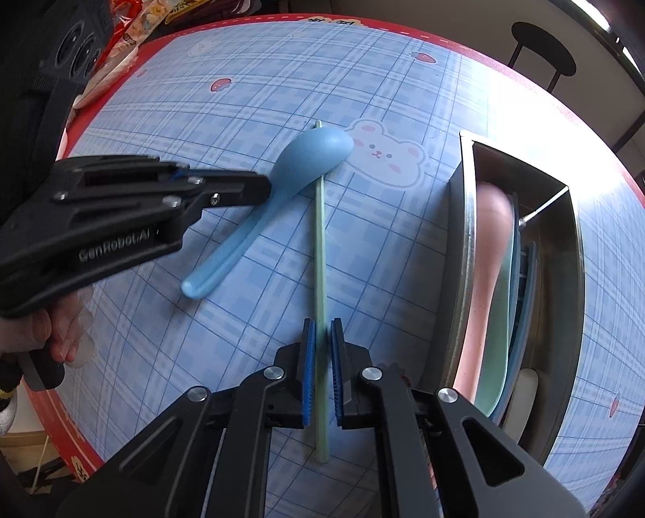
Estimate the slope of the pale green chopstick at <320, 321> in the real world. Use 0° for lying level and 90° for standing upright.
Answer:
1 degree.
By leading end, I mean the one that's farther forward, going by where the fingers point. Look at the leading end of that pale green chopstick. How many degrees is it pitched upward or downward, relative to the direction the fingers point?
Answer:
Up by 61 degrees.
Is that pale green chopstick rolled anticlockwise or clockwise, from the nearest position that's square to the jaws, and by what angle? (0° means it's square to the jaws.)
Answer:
Anticlockwise by 1 degree.
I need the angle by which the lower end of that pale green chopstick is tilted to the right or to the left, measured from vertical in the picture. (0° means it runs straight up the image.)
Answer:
Right by 1 degree.
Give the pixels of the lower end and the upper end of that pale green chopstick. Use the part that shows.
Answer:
<322, 463> and <319, 176>
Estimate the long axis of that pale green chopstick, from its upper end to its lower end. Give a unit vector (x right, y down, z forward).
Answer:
x=0.01, y=0.97, z=-0.25
